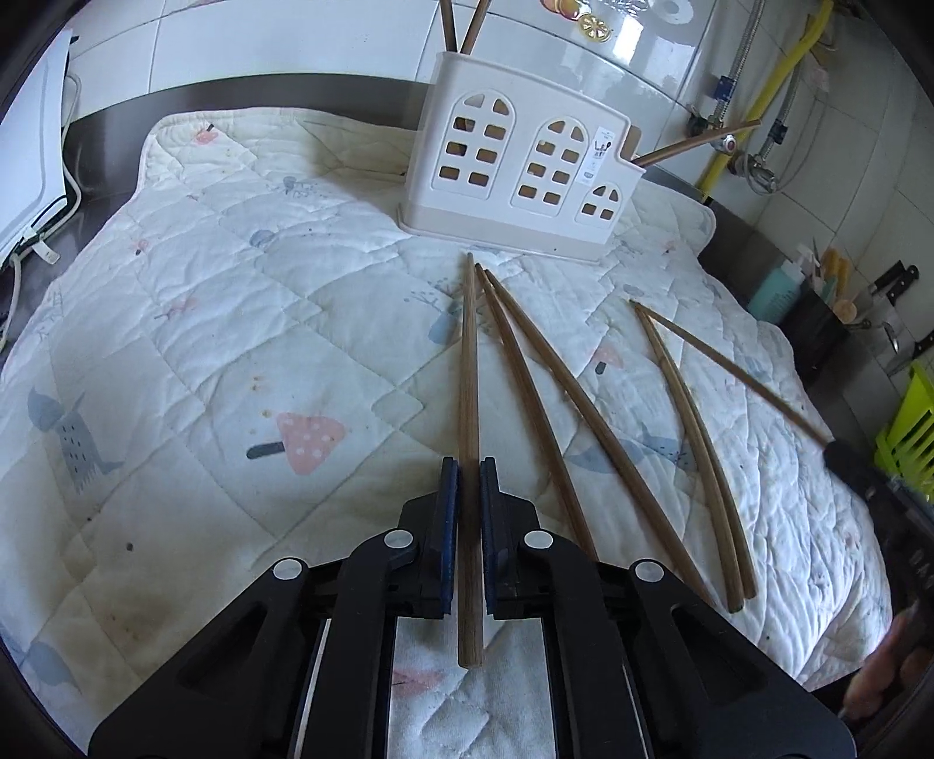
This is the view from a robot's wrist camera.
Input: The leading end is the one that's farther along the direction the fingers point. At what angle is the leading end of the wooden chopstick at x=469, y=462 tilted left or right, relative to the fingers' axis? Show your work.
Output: Ends: upper x=468, y=253; lower x=470, y=668
Axis, lower to upper (right, down, forward): x=0.00, y=-0.72, z=0.69
Fingers: x=0.00, y=-0.27, z=0.96
Result: 0 degrees
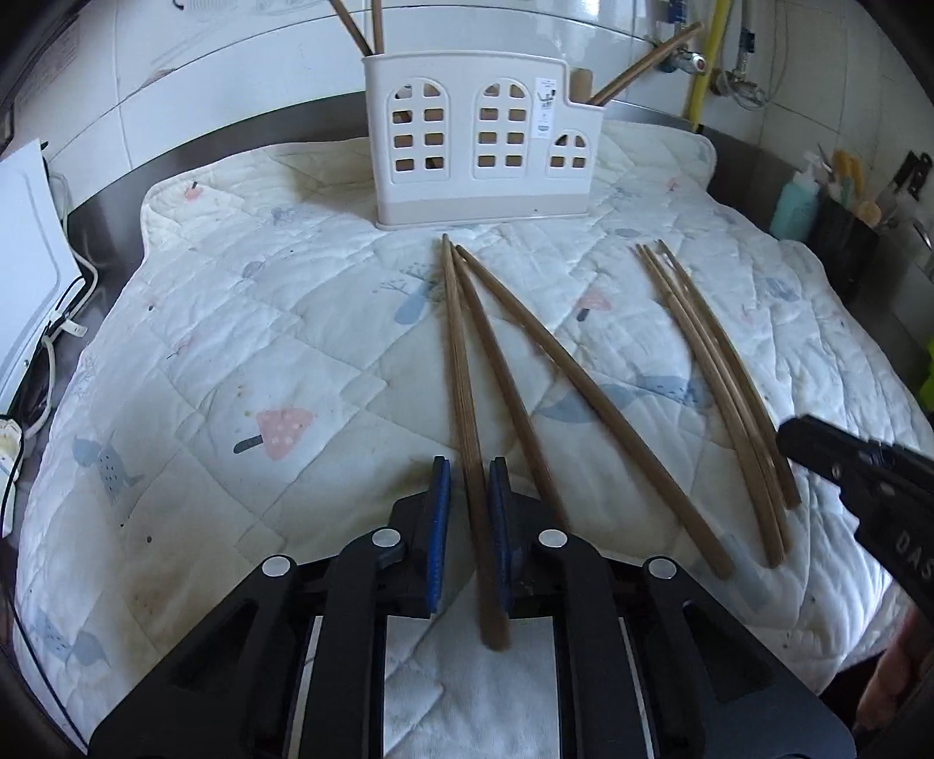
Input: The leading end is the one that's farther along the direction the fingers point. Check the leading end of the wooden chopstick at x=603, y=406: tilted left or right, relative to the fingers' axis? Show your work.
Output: Ends: upper x=456, y=246; lower x=730, y=576
Axis, lower to upper (right, down, forward): x=-0.43, y=-0.68, z=0.59
Fingers: x=0.00, y=-0.27, z=0.96
Result: left
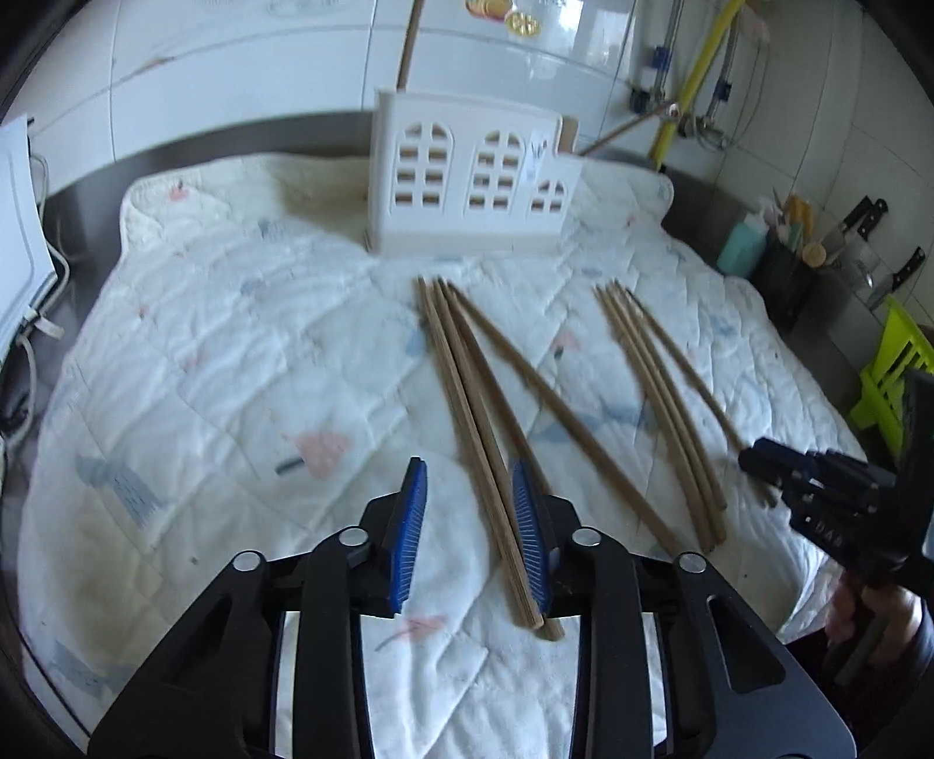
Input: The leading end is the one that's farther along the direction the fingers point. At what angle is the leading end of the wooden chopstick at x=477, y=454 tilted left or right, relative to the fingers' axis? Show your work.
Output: Ends: upper x=421, y=277; lower x=535, y=628
Axis, lower to upper (right, down, forward): x=-0.26, y=-0.75, z=0.61
Fingers: x=0.00, y=-0.27, z=0.96
Result: 18 degrees left
